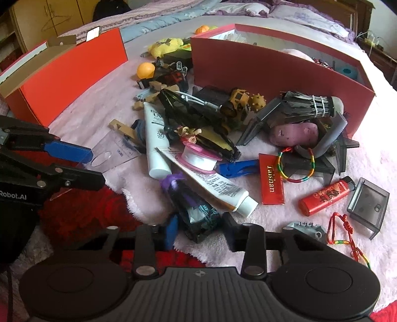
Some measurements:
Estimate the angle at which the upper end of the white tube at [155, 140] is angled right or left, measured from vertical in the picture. Left by 5°.
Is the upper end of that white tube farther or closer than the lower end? Farther.
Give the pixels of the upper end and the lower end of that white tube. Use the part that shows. [152, 101] and [159, 179]
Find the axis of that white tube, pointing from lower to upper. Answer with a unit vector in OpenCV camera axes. [-0.22, -0.75, 0.62]
